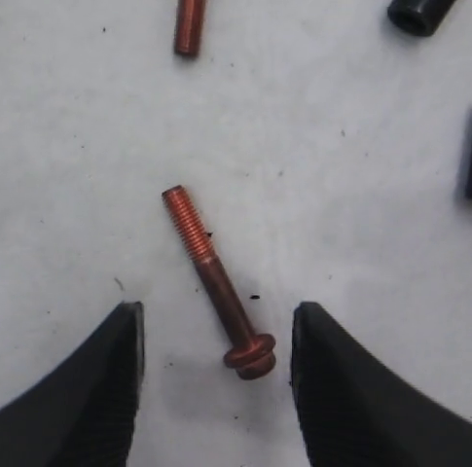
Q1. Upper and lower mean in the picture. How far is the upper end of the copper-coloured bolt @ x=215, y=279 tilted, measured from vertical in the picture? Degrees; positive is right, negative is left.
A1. -25

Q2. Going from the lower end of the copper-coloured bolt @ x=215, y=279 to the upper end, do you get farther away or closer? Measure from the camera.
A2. Closer.

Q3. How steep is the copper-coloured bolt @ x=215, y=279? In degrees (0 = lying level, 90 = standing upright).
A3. 3 degrees.

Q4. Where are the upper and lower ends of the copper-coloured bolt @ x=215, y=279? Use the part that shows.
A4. x=171, y=188 and x=261, y=376

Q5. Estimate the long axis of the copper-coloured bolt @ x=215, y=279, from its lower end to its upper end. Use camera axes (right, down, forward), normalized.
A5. [-0.42, -0.90, -0.12]

